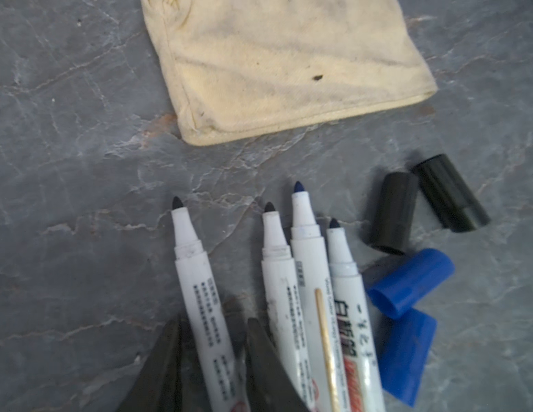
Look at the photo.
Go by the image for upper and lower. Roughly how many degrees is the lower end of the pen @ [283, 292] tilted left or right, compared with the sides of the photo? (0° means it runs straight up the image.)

Right by 9°.

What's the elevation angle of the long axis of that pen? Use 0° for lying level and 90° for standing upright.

3°.

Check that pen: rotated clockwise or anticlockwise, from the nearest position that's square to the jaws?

Anticlockwise.

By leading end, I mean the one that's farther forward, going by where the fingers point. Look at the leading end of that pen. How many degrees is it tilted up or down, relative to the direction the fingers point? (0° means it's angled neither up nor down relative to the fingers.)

Up by 52°.

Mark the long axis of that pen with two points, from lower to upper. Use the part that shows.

[302, 409] and [268, 202]

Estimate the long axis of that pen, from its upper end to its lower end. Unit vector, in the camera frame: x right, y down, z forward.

[0.16, 0.98, -0.14]

